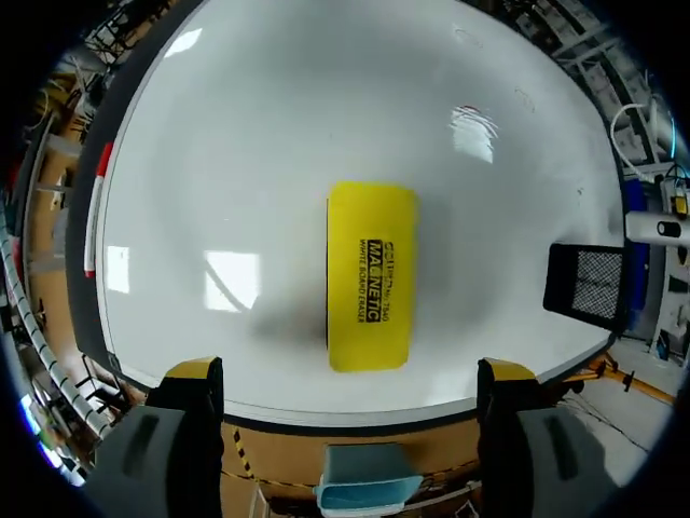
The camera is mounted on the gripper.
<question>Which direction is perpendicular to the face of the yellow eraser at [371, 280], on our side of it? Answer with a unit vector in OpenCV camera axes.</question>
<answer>[0.10, 0.04, -0.99]</answer>
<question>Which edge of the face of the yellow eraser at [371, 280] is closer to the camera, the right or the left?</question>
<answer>the left edge</answer>
